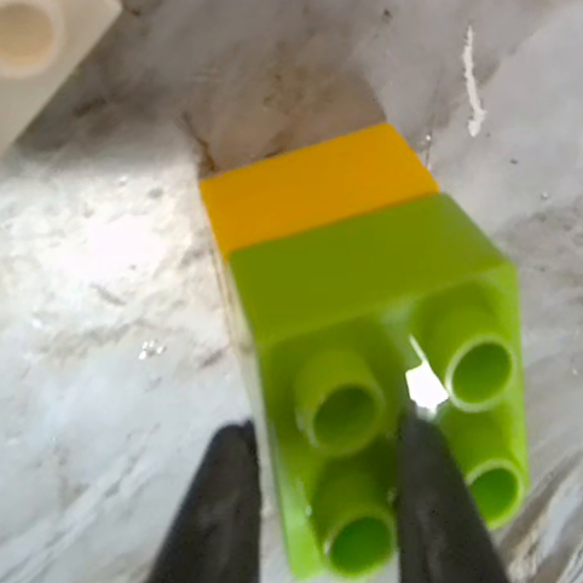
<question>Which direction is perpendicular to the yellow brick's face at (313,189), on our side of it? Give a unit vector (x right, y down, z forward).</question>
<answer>[-0.12, -0.76, -0.64]</answer>
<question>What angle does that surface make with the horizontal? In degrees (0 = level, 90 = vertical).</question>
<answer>90°</answer>
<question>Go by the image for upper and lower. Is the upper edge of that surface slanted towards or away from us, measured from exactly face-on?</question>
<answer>Away</answer>
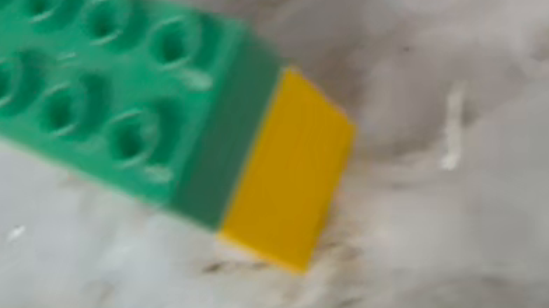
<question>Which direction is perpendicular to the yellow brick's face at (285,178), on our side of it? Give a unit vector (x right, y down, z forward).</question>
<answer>[0.81, 0.30, -0.51]</answer>
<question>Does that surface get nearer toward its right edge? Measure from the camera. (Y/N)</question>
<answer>N</answer>
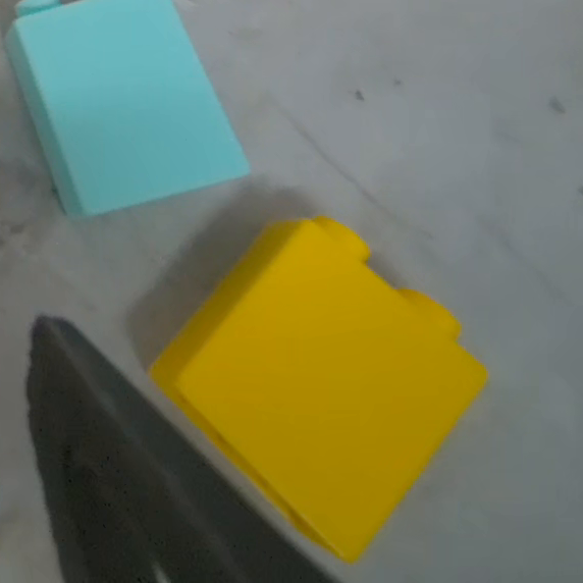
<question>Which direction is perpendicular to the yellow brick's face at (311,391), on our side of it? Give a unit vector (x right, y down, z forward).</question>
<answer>[0.44, -0.01, -0.90]</answer>
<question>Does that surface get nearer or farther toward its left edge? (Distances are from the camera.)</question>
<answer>Nearer</answer>
